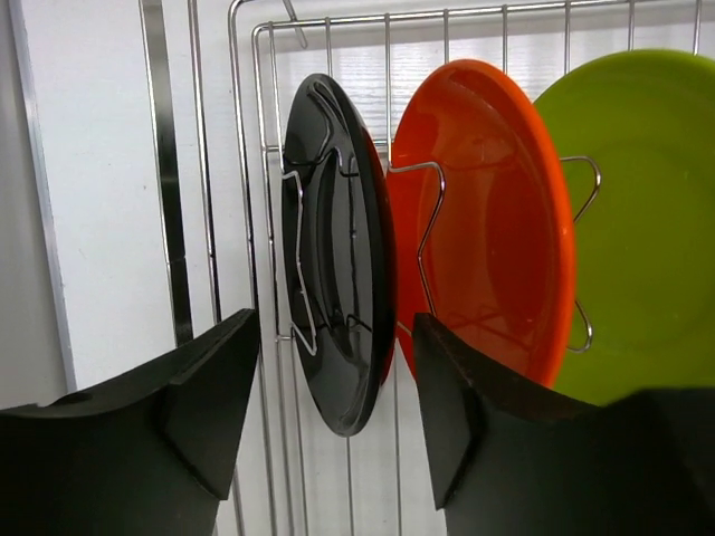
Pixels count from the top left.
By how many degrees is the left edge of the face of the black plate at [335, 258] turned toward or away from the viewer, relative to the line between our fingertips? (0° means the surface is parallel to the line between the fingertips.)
away by 65 degrees
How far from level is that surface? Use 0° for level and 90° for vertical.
59 degrees
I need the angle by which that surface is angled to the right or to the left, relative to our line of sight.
left by 68 degrees
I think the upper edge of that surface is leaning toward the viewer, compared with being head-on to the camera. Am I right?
yes
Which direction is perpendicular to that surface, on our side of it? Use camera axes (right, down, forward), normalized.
[-0.90, 0.10, -0.42]
